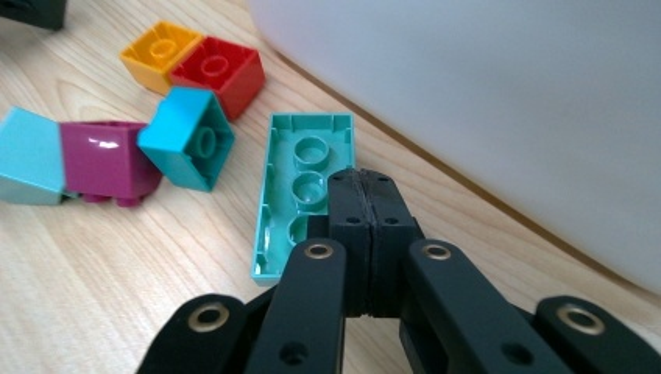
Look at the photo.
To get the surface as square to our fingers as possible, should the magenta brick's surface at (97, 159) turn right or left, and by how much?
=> turn it right by 7 degrees
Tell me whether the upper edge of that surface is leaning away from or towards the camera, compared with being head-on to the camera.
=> towards
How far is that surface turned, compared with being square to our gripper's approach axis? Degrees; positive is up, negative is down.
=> 5
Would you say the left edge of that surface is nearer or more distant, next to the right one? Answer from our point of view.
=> more distant
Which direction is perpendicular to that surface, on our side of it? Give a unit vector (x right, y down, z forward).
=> (-0.11, 0.22, -0.97)
